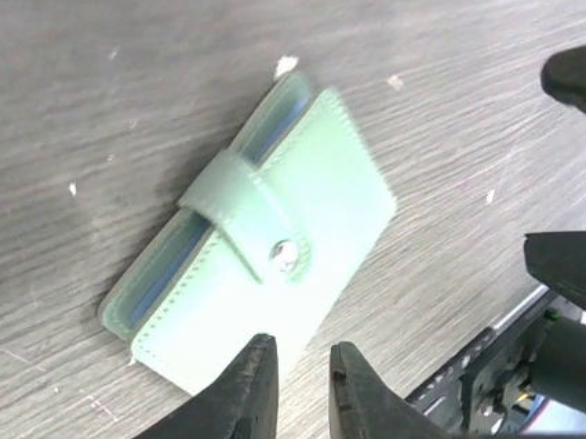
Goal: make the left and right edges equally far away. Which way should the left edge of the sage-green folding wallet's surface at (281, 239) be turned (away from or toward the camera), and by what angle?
turn it away from the camera by 49°
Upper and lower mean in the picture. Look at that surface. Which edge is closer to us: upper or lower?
upper
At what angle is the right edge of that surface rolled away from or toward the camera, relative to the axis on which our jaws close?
away by 49°
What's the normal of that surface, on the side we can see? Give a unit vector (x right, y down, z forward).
(0.74, 0.24, -0.63)
